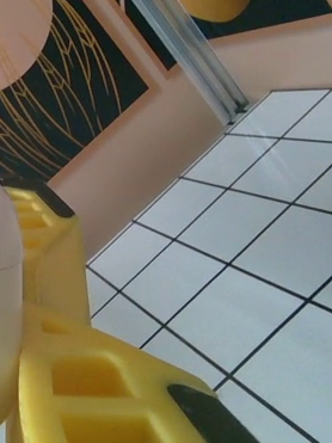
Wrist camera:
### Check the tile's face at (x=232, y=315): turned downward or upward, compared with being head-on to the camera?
upward

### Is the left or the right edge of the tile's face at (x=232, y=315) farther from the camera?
the left edge

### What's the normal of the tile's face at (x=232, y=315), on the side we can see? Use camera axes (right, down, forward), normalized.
(-0.50, -0.69, -0.52)

